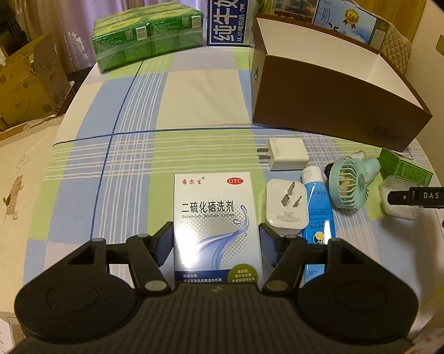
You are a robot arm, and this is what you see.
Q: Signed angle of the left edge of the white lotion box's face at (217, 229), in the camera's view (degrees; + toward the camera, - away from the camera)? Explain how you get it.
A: Normal (right, down, forward): [0.07, -0.48, -0.88]
Result: 3
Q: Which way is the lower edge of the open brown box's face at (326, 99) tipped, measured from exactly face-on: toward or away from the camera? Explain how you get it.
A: Normal (right, down, forward): [-0.08, 0.86, -0.51]
Result: away from the camera
